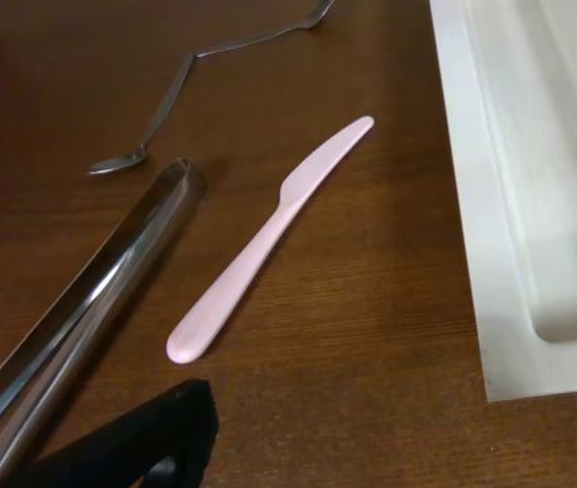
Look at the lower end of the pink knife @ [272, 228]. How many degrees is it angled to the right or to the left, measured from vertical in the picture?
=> 37° to the left
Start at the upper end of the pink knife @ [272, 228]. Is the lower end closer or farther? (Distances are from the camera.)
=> closer
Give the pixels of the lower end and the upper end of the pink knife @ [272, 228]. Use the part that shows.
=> [174, 361] and [361, 109]
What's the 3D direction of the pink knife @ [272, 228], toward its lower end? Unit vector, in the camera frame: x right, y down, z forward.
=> x=-0.54, y=0.80, z=-0.27
